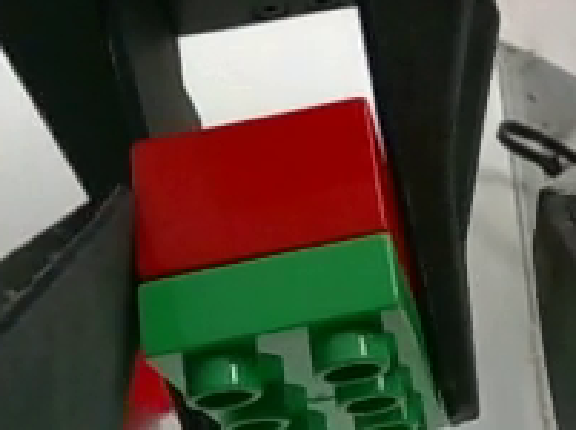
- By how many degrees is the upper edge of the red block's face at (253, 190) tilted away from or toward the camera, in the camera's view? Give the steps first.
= Normal (right, down, forward): (-0.21, -0.37, -0.91)
Result: 24° away
